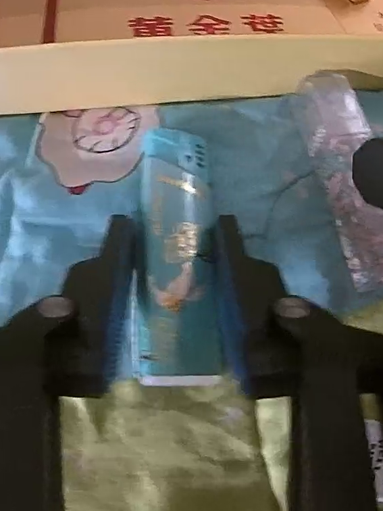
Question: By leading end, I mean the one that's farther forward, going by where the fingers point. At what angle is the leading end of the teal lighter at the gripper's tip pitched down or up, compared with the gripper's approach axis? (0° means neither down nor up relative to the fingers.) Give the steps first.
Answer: Ends: upper (174, 128); lower (177, 385)
Axis, lower to upper (right, down, forward): (-0.03, -0.96, 0.26)
Fingers: (-0.05, -0.56, 0.83)
Result: 41° up

